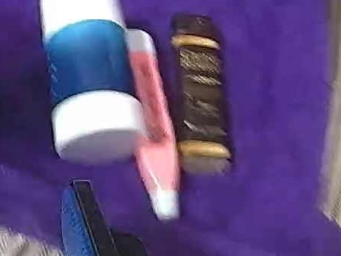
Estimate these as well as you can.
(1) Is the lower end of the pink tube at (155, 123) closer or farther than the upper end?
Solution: closer
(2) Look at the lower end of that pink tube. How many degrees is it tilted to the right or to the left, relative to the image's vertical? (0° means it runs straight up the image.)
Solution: 8 deg to the right
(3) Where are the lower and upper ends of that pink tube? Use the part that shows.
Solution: (167, 219) and (138, 27)
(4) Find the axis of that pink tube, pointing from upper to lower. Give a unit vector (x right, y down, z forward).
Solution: [0.16, 0.90, -0.40]
